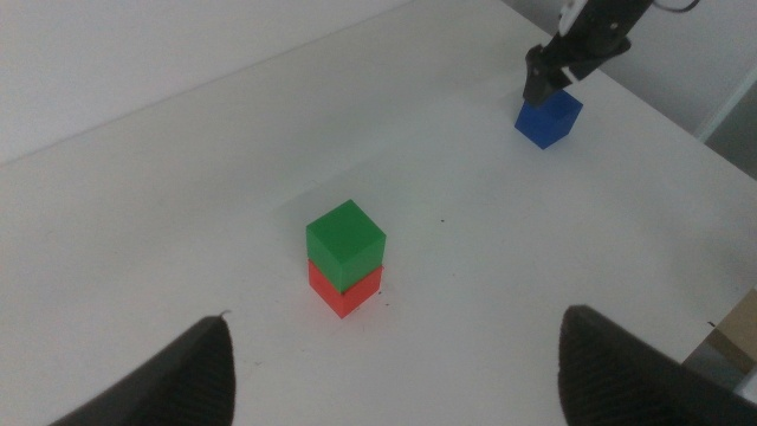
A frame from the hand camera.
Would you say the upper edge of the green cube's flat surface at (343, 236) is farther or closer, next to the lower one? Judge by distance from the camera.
farther
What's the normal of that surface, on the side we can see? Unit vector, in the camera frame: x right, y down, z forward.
x=0.09, y=-0.56, z=-0.82
